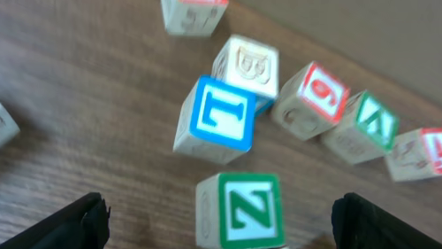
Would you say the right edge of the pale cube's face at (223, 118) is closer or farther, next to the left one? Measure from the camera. farther
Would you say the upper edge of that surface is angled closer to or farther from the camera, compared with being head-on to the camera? farther
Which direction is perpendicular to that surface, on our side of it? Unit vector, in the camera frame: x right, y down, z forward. (0.32, -0.28, -0.91)
